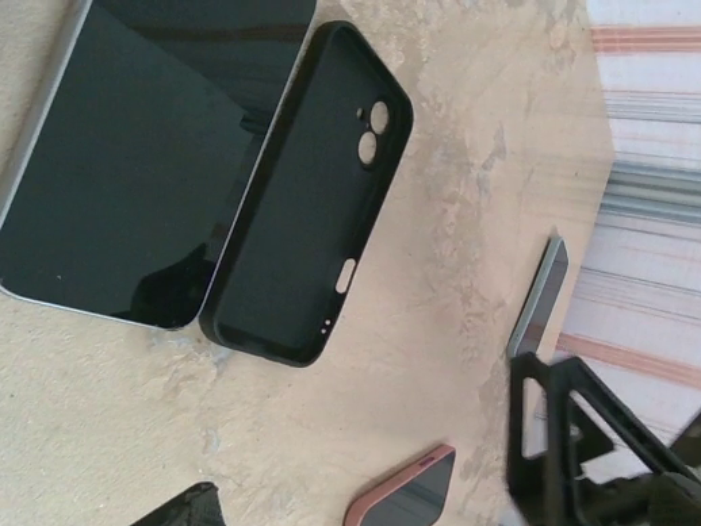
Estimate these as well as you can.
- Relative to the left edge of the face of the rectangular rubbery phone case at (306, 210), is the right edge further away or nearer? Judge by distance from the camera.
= Further away.
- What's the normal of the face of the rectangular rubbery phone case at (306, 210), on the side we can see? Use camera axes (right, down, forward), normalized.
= [0.79, 0.21, -0.58]
